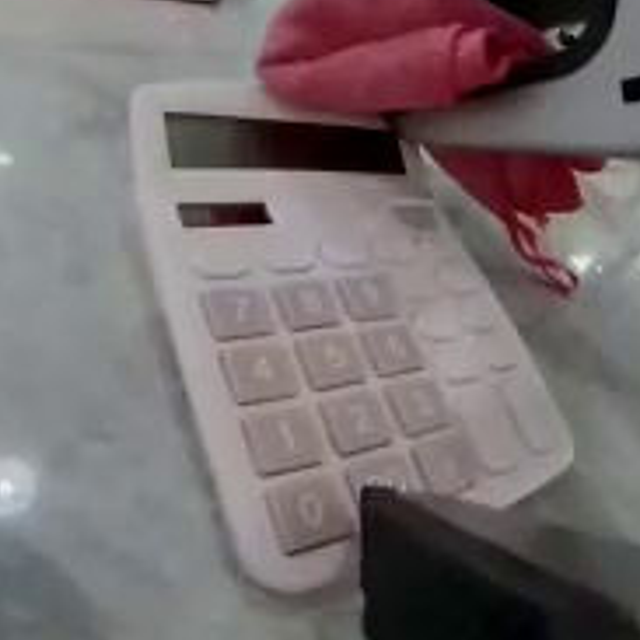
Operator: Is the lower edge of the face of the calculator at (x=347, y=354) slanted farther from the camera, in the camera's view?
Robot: No.
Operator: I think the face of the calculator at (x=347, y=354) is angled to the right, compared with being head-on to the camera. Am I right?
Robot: Yes.
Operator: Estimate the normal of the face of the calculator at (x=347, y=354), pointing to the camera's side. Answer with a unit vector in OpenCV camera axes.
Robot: x=0.45, y=-0.49, z=-0.74
